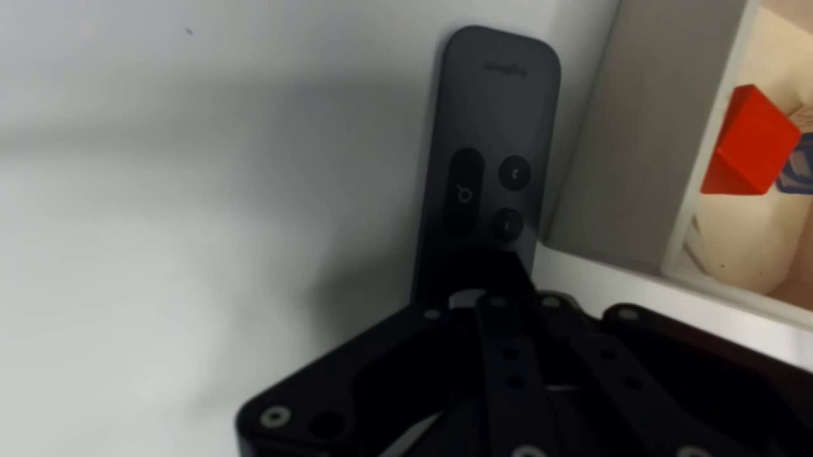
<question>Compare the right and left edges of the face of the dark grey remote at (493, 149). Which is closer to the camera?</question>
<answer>left</answer>
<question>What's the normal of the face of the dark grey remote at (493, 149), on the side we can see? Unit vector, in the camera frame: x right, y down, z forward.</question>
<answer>[0.22, 0.07, -0.97]</answer>
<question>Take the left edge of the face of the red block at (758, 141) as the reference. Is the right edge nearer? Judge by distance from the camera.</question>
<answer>no</answer>
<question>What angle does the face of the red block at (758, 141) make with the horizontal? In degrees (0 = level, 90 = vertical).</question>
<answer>2°</answer>
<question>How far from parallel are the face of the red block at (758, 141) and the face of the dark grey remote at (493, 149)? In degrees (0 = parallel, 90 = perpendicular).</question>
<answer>3°</answer>
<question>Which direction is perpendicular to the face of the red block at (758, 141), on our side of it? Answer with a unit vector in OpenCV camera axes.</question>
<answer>[0.19, 0.11, -0.98]</answer>
